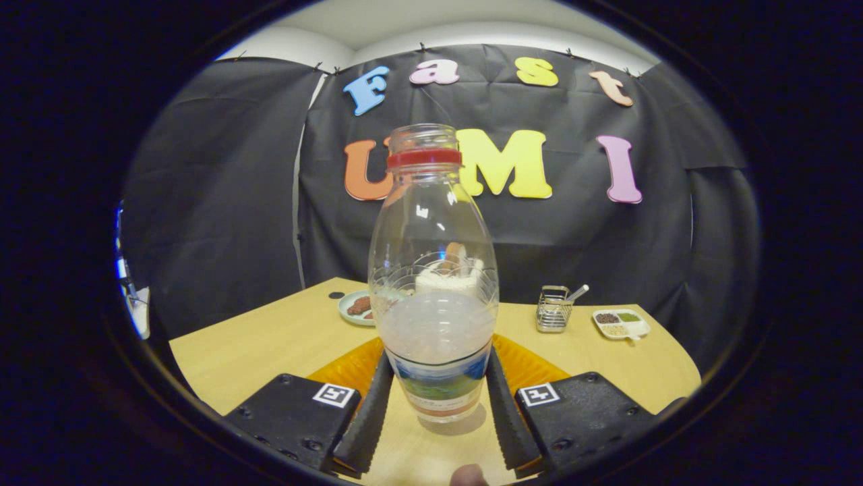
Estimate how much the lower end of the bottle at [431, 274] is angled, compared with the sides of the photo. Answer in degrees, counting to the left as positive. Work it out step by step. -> Ends: lower [438, 422]; upper [427, 123]
Result: -2
